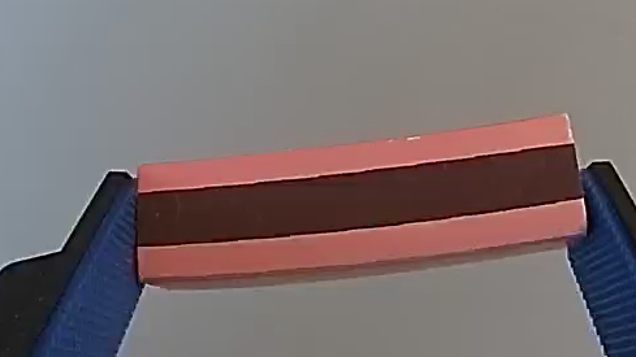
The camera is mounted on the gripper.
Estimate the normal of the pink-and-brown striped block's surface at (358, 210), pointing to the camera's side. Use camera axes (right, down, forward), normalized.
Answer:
(-0.17, -0.25, -0.95)
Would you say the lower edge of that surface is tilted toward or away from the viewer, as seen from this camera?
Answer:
toward
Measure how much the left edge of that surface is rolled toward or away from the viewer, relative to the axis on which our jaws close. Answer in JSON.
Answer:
{"direction": "away", "degrees": 7}
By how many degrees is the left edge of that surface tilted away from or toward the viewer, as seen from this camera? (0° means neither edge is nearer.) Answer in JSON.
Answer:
{"direction": "away", "degrees": 8}
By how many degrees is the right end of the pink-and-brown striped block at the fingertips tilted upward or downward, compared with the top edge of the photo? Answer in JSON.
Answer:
{"direction": "up", "degrees": 8}
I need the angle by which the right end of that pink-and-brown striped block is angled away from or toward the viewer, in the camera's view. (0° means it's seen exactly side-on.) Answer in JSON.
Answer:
{"direction": "toward", "degrees": 6}
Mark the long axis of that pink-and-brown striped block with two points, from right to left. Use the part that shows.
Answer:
(580, 173) and (135, 233)
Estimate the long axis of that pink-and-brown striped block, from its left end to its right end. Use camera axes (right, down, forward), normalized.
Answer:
(0.98, -0.13, -0.14)
